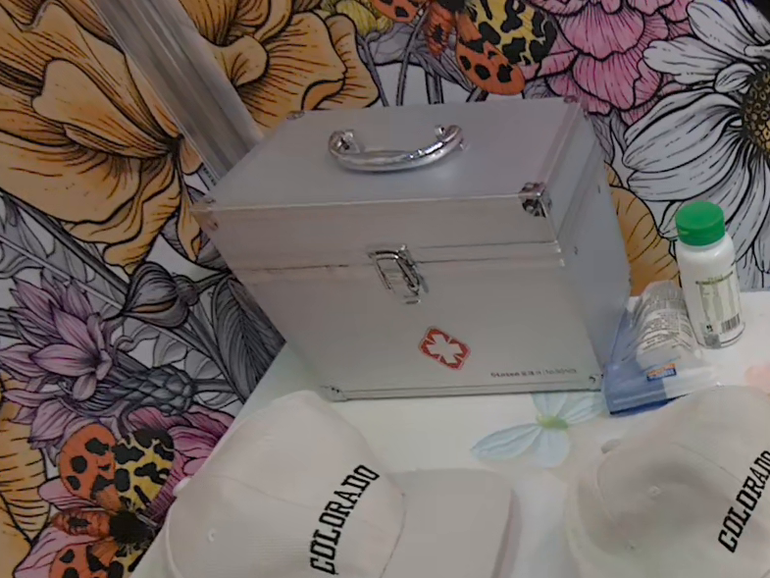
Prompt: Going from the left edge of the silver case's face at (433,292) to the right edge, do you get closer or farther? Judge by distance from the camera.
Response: Closer.

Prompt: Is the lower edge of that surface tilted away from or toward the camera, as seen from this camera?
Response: Away.

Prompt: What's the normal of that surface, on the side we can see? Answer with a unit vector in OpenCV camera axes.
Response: x=-0.36, y=0.57, z=-0.74

